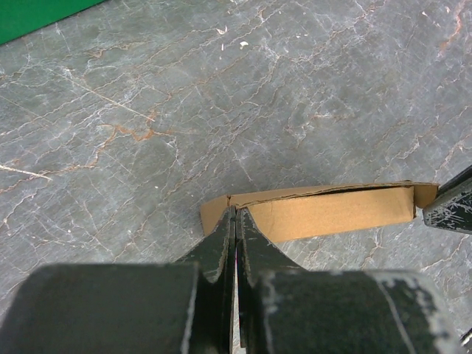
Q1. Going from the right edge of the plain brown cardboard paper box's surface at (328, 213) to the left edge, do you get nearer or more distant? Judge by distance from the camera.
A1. Nearer

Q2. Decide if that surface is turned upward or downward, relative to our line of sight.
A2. Downward

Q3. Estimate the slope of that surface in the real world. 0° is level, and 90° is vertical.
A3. 20 degrees

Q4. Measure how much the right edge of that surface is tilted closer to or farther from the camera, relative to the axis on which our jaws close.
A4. Farther from the camera by 17 degrees

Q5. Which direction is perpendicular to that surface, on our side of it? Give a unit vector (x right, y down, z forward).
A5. x=0.28, y=0.11, z=-0.95

